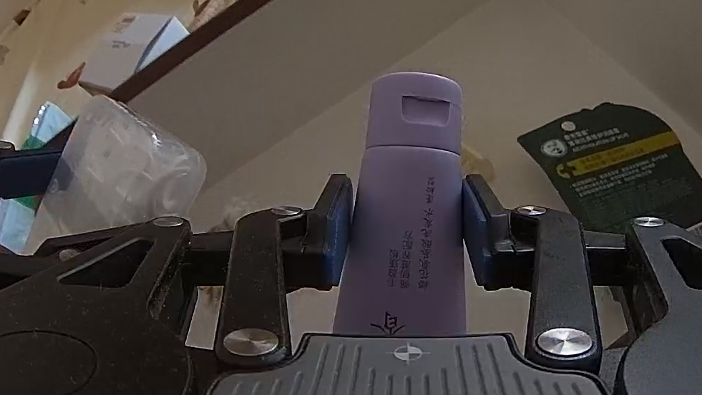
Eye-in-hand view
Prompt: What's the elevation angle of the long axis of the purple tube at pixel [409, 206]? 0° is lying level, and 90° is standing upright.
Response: 4 deg

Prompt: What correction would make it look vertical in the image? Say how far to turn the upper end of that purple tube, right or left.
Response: turn it left by 2 deg

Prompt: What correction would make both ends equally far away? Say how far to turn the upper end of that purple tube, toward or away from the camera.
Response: turn it toward the camera by 18 deg

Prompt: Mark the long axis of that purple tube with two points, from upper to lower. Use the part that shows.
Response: [414, 72] and [403, 339]

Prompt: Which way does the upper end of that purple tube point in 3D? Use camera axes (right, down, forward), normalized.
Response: [0.09, -0.95, 0.30]

